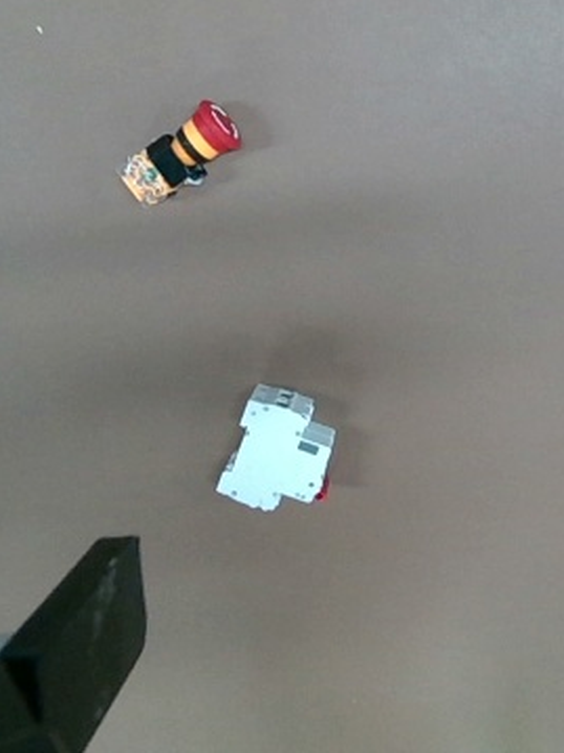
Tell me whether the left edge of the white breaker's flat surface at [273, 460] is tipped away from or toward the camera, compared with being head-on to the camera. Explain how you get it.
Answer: Normal (right, down, forward): (-0.15, 0.30, -0.94)
Result: away
